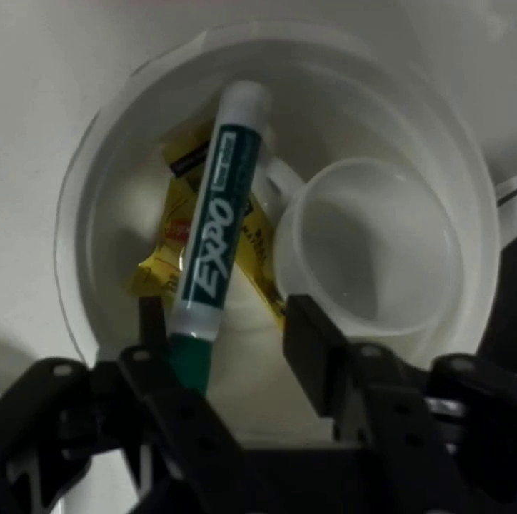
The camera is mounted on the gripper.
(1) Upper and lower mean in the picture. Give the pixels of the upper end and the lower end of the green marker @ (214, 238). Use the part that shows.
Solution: (248, 81) and (181, 389)
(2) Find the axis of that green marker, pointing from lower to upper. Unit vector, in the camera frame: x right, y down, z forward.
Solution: (0.20, -0.97, 0.11)
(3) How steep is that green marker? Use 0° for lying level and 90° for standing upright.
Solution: 5 degrees
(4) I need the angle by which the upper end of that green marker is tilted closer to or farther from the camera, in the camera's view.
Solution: 8 degrees farther
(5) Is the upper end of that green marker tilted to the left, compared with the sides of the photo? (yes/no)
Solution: no
